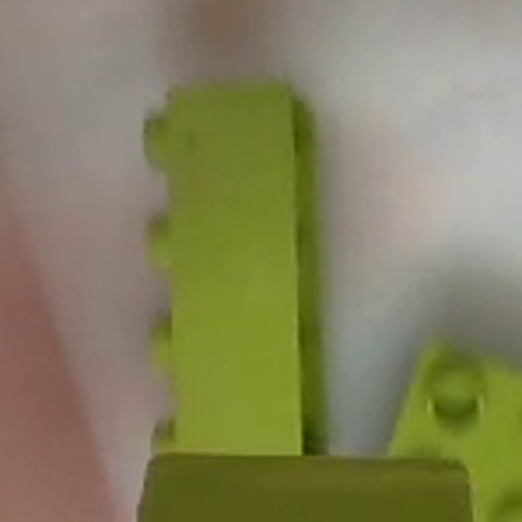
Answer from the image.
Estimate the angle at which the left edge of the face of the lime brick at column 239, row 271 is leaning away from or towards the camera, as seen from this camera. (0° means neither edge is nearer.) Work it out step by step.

Normal (right, down, forward): (-0.14, -0.02, -0.99)
Result: 9° away

